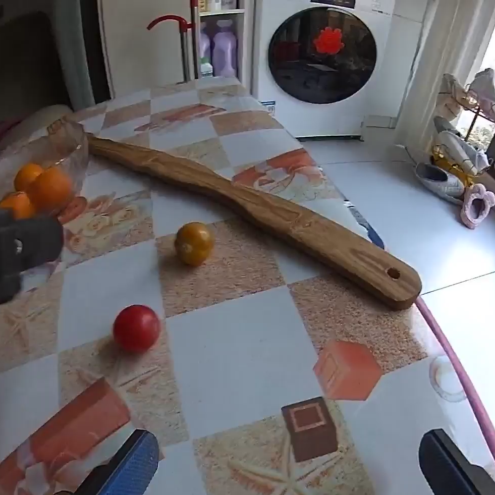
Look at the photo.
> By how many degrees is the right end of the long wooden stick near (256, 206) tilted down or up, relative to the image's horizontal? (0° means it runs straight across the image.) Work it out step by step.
Ends: right (417, 296); left (85, 142)
Result: 25° down
